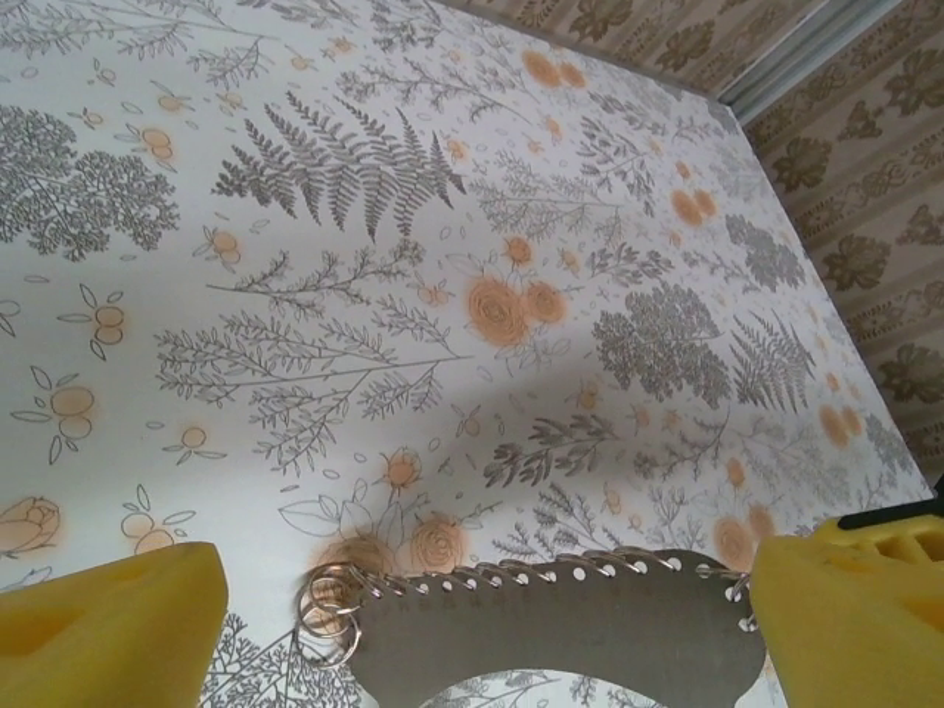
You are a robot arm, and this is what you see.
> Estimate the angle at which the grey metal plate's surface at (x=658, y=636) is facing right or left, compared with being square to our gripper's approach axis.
left by 19°
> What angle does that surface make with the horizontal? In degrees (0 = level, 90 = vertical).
66°
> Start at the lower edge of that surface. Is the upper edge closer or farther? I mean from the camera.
closer
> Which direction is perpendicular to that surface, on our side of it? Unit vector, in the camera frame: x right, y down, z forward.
[-0.33, 0.25, -0.91]
